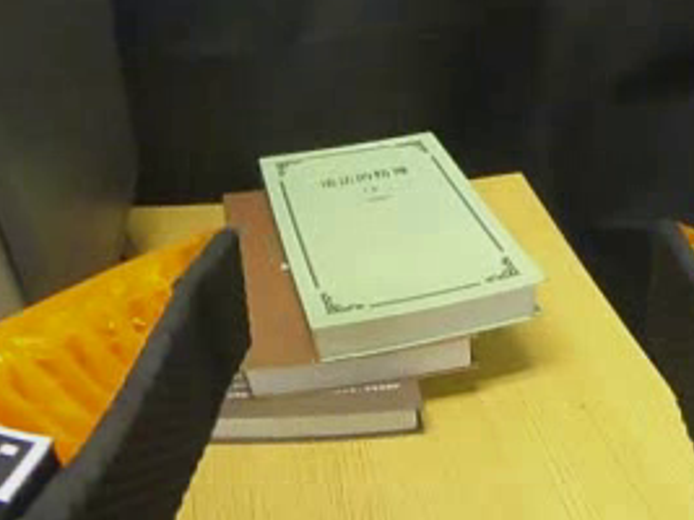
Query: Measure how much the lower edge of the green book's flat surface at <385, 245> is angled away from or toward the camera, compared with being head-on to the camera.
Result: 54° toward
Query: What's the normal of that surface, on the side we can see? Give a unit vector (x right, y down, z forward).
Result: (-0.12, -0.80, -0.59)
